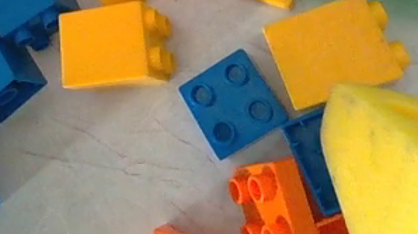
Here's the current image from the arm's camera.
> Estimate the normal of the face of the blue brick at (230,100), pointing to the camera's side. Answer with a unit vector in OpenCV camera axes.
x=-0.24, y=-0.05, z=-0.97
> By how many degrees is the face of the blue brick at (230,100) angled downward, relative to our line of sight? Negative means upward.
-5
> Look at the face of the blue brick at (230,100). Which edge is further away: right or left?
Left
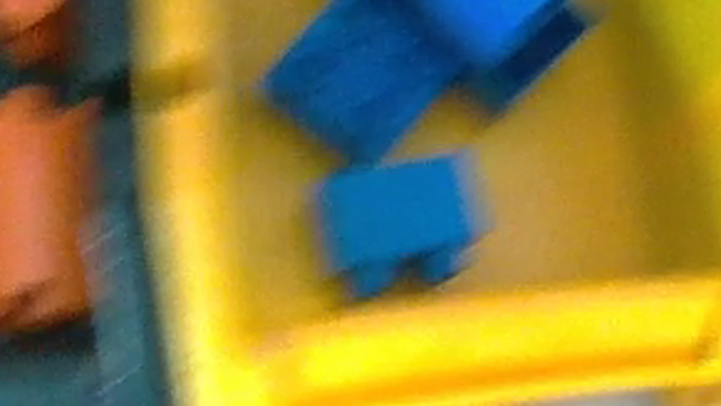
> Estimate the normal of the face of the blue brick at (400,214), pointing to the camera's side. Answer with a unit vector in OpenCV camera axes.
x=0.13, y=-0.17, z=-0.98
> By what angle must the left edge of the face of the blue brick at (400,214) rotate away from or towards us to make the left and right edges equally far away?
Turn it 10 deg away from us
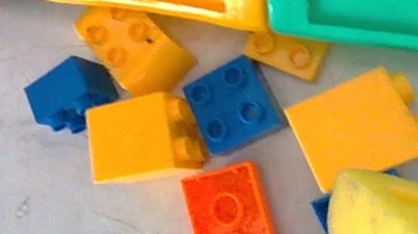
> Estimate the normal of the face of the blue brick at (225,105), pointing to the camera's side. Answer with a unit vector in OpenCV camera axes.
x=-0.32, y=-0.06, z=-0.94
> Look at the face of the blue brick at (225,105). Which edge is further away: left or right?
Left
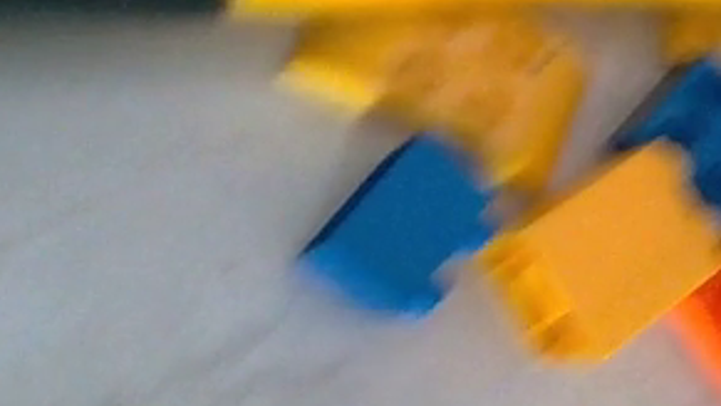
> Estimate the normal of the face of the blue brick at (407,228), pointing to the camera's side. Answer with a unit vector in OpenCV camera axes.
x=0.19, y=-0.11, z=-0.98
